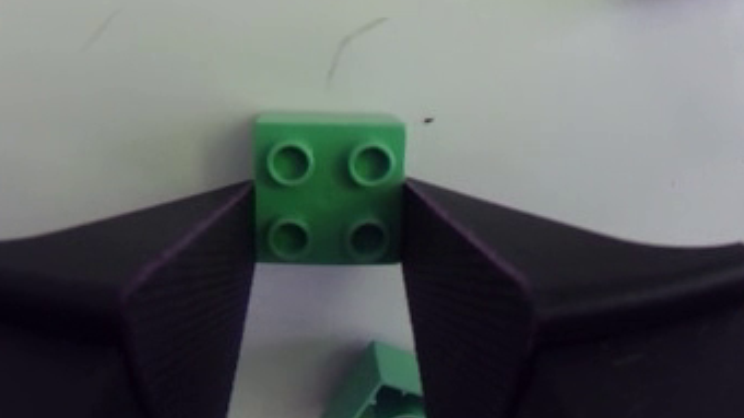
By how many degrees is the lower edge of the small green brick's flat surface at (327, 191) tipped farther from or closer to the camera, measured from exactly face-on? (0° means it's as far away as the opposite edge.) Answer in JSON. {"direction": "farther", "degrees": 19}
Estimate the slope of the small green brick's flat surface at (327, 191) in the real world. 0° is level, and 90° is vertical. 4°
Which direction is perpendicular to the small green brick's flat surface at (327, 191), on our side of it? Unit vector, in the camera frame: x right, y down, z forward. (0.11, 0.36, -0.93)
